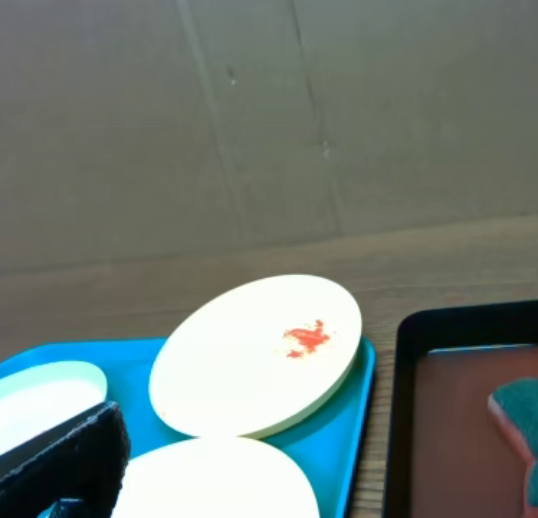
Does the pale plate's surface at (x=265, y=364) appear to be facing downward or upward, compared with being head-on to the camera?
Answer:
up
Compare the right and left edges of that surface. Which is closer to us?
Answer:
right
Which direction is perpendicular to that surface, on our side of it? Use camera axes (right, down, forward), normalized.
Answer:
x=-0.33, y=-0.81, z=-0.49
